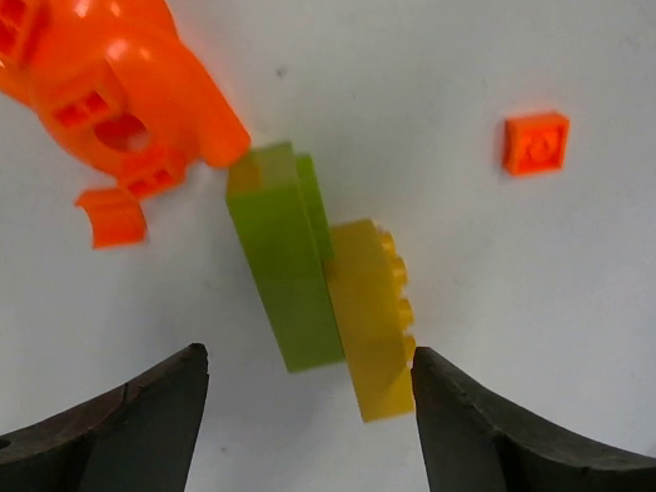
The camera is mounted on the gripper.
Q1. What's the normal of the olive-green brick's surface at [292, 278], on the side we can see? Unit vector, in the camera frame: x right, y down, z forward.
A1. x=0.10, y=0.49, z=-0.87

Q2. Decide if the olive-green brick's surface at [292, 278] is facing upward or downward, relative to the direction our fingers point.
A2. Up.

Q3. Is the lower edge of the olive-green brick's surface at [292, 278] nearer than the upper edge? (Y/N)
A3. N

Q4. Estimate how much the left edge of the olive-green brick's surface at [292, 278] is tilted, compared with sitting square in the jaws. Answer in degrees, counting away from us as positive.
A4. -6

